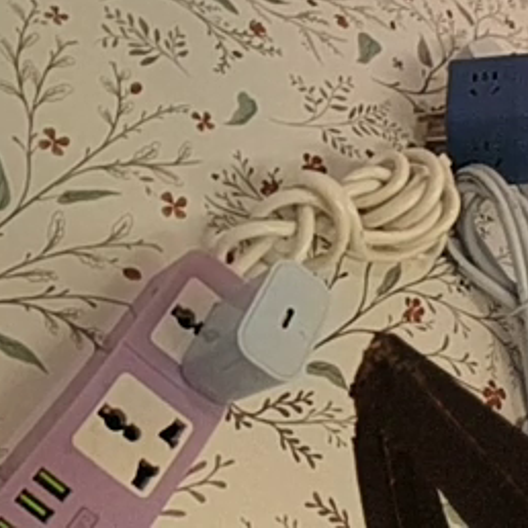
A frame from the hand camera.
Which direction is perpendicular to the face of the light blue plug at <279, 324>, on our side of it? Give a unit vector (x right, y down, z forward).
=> x=0.53, y=-0.34, z=-0.77
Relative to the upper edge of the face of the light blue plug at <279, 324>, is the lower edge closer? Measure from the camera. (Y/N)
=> Y
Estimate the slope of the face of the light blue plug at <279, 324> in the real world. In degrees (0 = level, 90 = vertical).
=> 1°.
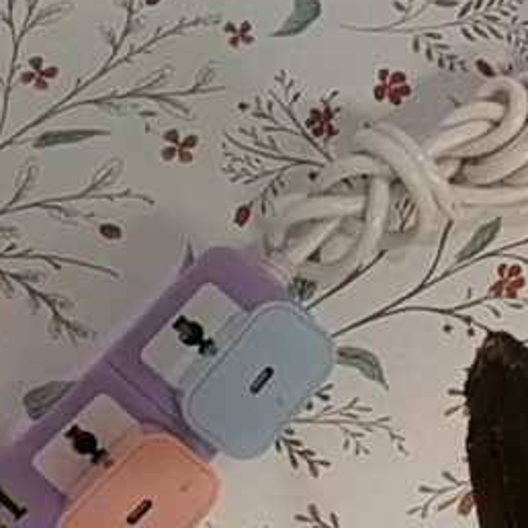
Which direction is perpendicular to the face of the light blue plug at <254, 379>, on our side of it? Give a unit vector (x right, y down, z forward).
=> x=0.19, y=-0.11, z=-0.98
